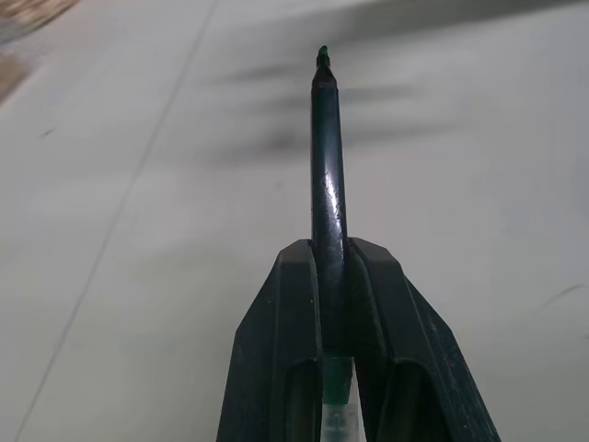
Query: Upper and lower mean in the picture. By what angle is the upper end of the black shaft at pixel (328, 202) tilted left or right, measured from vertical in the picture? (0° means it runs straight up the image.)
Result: 2 degrees left
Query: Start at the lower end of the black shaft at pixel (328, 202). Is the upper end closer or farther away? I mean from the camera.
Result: farther away
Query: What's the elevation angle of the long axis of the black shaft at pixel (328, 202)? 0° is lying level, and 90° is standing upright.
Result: 8 degrees
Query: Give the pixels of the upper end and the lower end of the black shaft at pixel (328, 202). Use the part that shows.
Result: (323, 46) and (333, 352)
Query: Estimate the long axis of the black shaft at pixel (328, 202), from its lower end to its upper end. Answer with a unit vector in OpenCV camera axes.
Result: [0.01, -0.90, 0.43]
